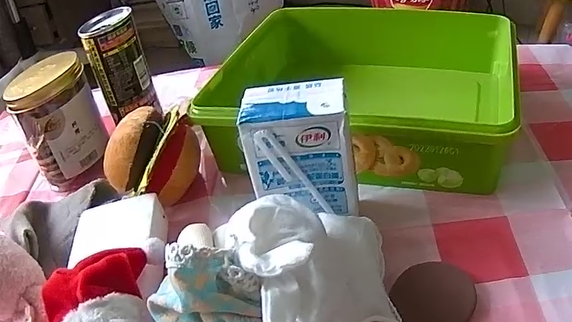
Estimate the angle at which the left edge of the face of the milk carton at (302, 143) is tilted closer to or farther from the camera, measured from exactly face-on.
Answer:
0°
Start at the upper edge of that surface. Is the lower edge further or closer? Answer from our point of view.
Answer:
Further
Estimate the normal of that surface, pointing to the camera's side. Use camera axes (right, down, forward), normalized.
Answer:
(-0.02, 0.63, -0.78)
